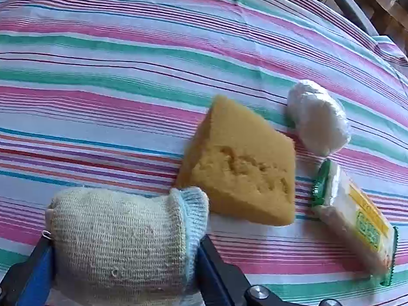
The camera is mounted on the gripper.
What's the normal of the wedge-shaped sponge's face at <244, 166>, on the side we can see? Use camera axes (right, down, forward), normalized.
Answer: (0.39, -0.33, -0.86)
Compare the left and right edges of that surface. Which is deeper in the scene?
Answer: right
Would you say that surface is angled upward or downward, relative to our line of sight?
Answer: up
